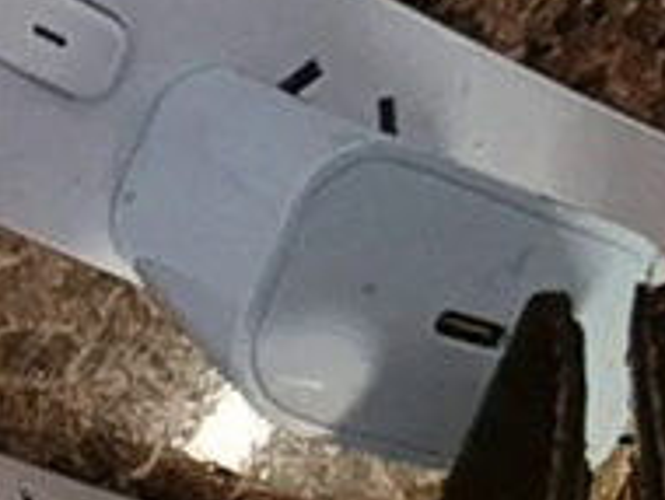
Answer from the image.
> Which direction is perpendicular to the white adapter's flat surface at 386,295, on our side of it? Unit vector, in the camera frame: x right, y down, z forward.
(0.41, 0.19, -0.89)
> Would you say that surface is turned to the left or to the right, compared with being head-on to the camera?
Right.
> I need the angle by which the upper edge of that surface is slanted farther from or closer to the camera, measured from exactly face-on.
14 degrees closer.
